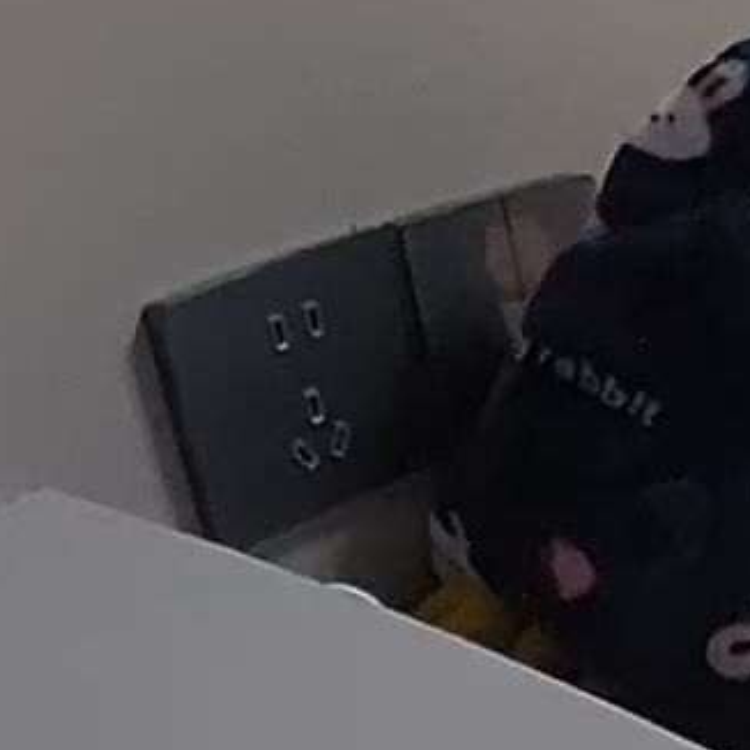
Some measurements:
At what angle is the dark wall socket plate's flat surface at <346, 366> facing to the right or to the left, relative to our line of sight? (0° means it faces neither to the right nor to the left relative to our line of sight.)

35 deg right

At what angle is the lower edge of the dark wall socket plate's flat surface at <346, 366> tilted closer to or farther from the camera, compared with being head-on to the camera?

7 deg farther

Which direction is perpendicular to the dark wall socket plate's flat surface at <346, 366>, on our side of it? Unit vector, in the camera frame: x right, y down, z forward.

[0.59, 0.11, -0.80]

